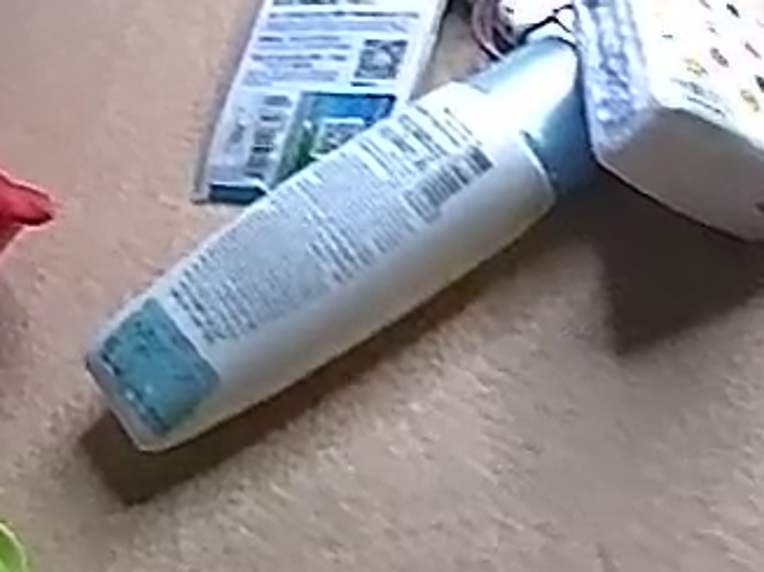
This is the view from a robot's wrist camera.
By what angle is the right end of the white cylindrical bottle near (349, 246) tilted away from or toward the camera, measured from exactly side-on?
10° away.
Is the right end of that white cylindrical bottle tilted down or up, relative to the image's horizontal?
Up.
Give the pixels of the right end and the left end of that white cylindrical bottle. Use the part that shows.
(597, 83) and (105, 414)
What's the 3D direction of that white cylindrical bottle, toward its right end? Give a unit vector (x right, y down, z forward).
[0.82, -0.55, 0.16]
